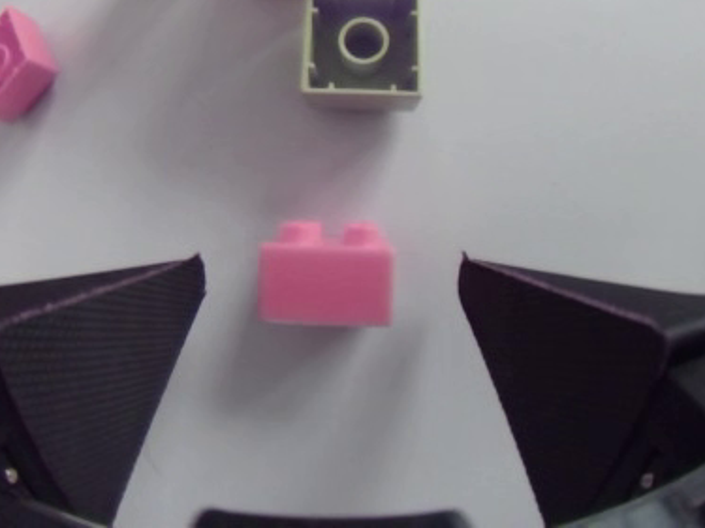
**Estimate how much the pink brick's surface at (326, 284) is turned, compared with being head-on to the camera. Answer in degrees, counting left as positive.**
4

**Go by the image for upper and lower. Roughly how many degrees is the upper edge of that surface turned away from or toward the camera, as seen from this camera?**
Toward by 12°

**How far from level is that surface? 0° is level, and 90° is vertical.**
1°

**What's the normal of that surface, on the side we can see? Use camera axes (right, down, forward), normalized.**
[-0.01, 0.17, -0.99]

